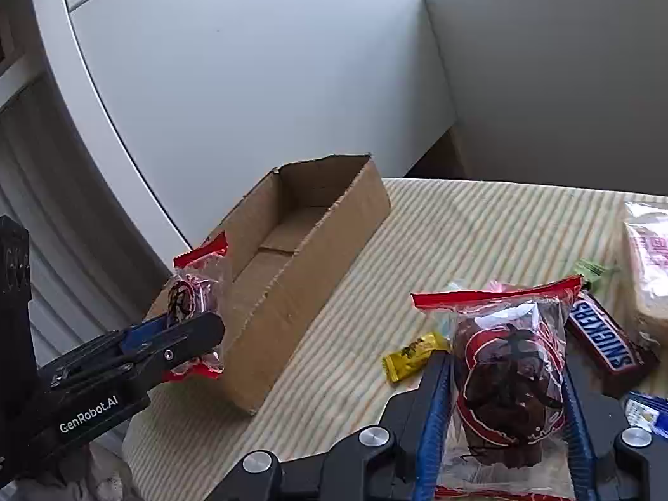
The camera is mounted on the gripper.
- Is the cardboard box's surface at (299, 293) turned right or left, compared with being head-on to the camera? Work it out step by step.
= Normal (right, down, forward): (0.77, 0.18, -0.61)
Result: right
